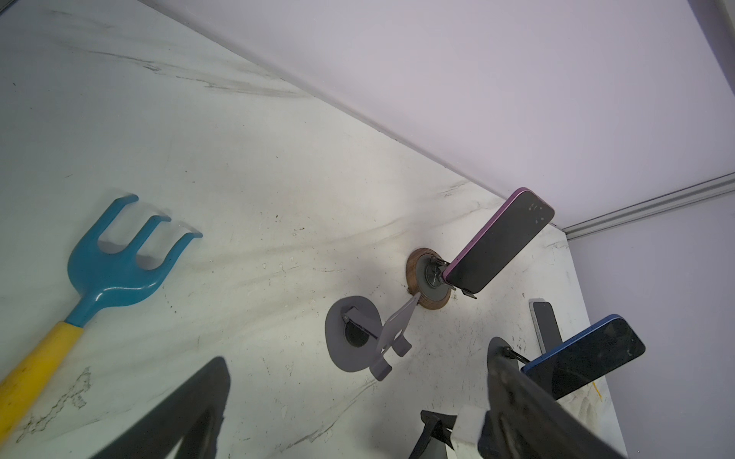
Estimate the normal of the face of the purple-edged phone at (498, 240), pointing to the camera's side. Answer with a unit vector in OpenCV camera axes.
[0.17, 0.54, -0.82]

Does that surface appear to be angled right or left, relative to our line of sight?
right

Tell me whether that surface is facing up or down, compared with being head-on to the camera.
down

